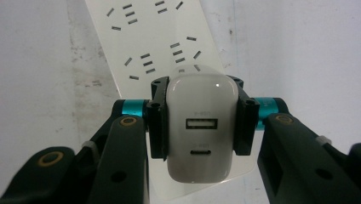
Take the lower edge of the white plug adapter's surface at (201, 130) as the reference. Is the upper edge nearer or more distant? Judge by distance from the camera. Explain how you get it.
Normal (right, down, forward): (-0.01, 0.25, -0.97)
Result: Nearer

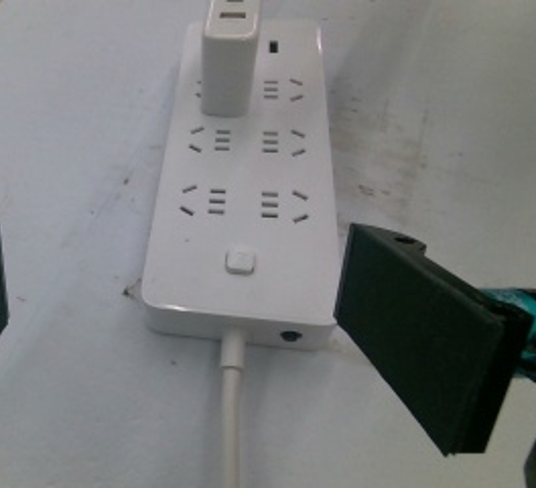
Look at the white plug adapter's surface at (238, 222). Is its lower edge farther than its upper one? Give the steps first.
Normal (right, down, forward): (0.13, -0.53, -0.84)
Result: Nope

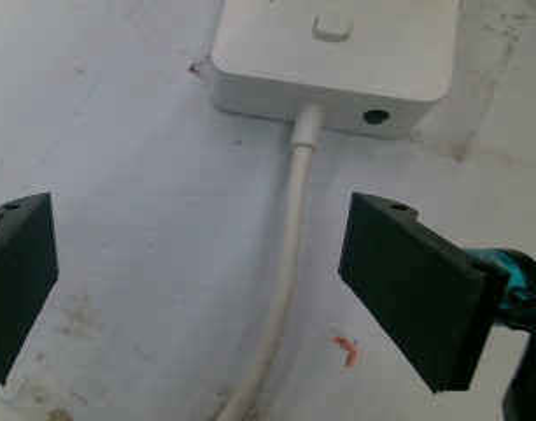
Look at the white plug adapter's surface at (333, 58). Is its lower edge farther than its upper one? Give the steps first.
Normal (right, down, forward): (0.12, -0.26, -0.96)
Result: Nope

